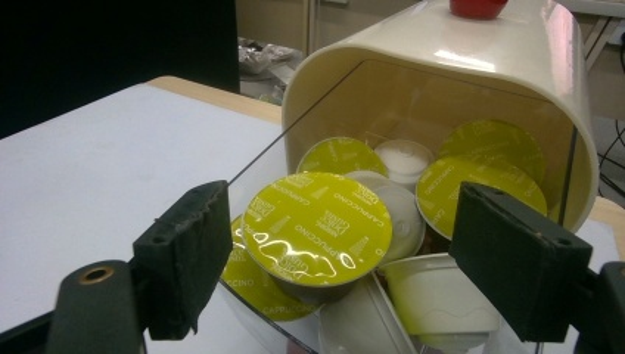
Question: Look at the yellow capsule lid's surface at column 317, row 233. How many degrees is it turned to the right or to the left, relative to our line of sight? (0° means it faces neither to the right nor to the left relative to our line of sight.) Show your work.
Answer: Normal (right, down, forward): (0.00, -0.71, -0.71)
Result: 1 deg to the right

